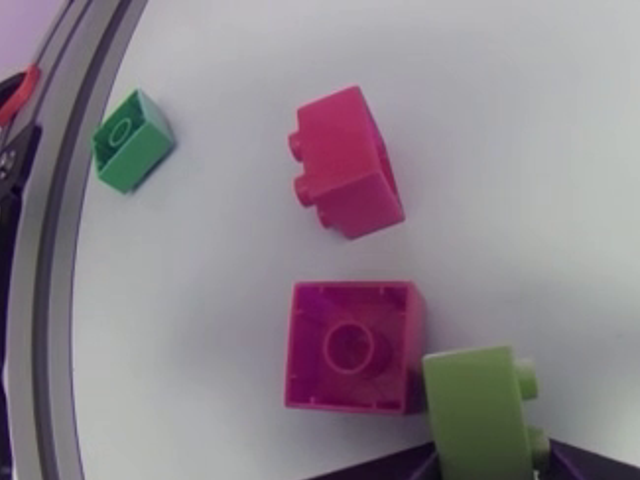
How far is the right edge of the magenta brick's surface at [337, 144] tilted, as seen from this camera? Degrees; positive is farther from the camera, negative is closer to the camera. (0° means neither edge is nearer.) -24
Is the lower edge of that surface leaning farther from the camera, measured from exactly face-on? No.
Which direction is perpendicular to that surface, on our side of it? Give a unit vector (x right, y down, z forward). [-0.39, -0.33, -0.86]
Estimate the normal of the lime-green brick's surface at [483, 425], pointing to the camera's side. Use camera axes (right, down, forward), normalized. [-0.36, -0.21, -0.91]
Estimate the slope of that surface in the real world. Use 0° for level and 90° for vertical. 9°.
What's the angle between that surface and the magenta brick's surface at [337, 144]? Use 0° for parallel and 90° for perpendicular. 8°.
